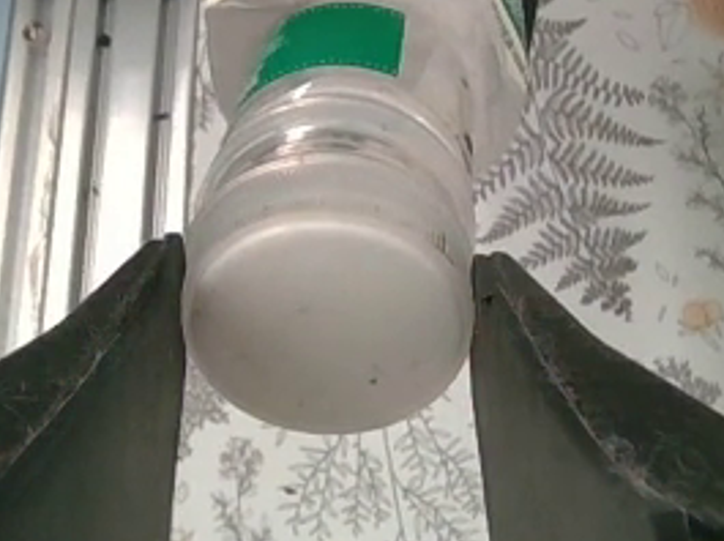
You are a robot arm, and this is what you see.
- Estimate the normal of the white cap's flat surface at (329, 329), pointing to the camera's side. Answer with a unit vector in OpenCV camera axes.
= (0.00, 0.58, -0.81)
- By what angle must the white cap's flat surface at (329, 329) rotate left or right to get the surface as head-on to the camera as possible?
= Turn it right by 2°
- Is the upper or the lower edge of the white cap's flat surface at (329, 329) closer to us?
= The upper edge
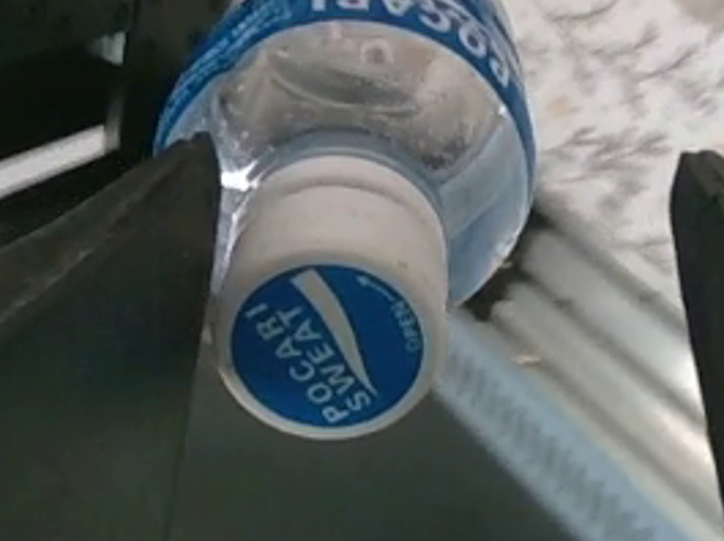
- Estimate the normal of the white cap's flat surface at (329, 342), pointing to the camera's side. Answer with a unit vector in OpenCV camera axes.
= (-0.07, 0.50, -0.87)
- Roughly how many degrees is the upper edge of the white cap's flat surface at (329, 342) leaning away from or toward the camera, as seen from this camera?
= Toward the camera by 33°
